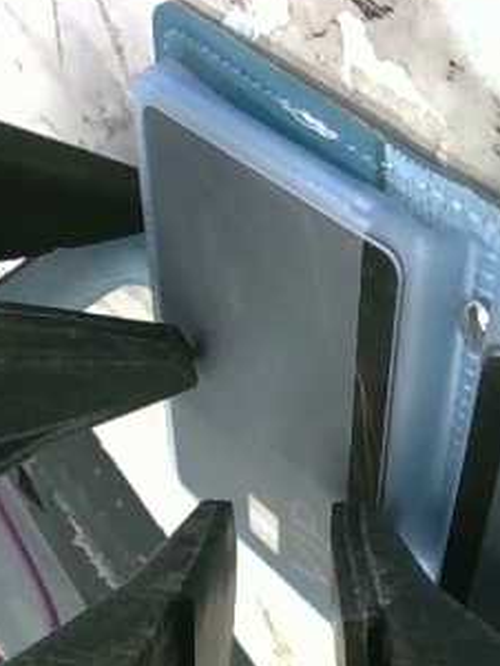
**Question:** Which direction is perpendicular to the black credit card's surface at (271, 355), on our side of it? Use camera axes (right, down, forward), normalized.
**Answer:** (-0.78, 0.39, -0.48)

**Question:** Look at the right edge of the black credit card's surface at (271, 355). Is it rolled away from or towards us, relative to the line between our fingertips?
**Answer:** towards

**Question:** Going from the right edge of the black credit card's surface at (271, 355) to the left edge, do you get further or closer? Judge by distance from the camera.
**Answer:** further

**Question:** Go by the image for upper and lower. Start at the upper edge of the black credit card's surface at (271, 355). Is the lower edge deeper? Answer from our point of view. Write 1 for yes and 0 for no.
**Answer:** 1

